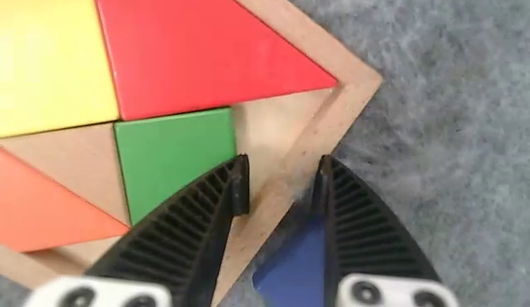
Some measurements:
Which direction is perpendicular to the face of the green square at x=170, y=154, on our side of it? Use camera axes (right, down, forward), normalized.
[0.17, 0.29, -0.94]
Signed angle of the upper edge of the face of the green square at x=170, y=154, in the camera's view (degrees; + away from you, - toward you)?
-17
